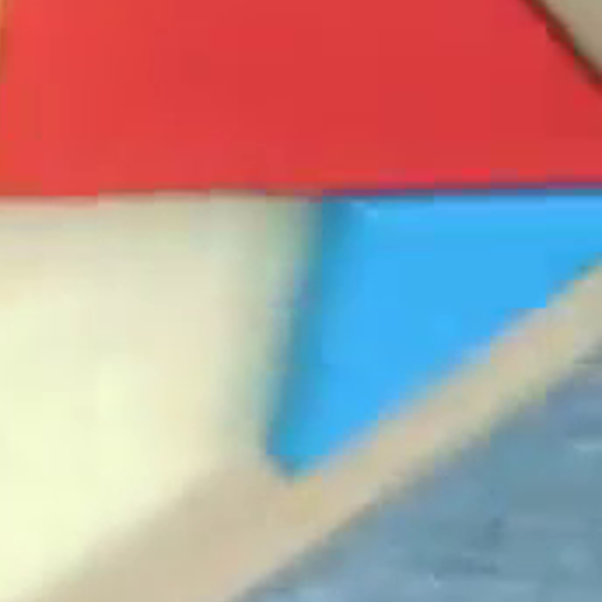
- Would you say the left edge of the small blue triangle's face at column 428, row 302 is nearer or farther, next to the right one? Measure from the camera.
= nearer
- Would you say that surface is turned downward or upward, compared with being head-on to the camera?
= down
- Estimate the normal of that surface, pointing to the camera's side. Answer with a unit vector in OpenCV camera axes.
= x=0.39, y=0.48, z=-0.79
